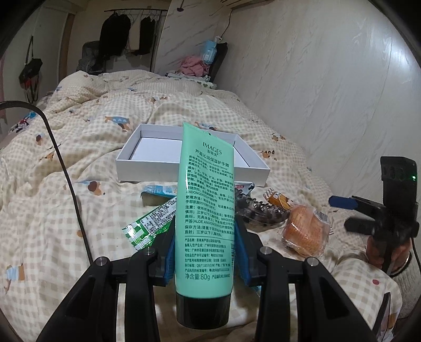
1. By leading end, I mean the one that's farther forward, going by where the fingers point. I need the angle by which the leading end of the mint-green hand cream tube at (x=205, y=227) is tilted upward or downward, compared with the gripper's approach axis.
46 degrees up
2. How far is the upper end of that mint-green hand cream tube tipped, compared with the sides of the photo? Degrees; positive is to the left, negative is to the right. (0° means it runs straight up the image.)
-2
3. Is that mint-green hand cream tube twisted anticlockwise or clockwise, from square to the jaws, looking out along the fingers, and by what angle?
3 degrees clockwise
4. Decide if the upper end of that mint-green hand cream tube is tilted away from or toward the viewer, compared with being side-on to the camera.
Away
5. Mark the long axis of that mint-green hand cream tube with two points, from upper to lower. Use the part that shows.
(x=209, y=123) and (x=202, y=329)
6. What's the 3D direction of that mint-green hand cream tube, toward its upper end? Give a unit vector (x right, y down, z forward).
[0.02, -0.85, 0.52]
